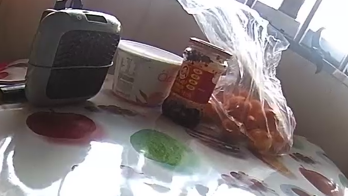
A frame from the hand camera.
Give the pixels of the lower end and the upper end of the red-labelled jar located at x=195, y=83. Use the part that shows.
x=179, y=125 and x=211, y=43
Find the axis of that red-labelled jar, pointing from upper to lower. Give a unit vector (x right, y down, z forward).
x=-0.31, y=0.92, z=0.26
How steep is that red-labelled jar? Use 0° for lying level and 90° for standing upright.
88°
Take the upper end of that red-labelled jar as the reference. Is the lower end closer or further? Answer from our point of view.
further
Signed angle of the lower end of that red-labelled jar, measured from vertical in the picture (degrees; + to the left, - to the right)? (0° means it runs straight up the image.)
21
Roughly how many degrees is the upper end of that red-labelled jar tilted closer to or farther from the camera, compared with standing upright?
0°
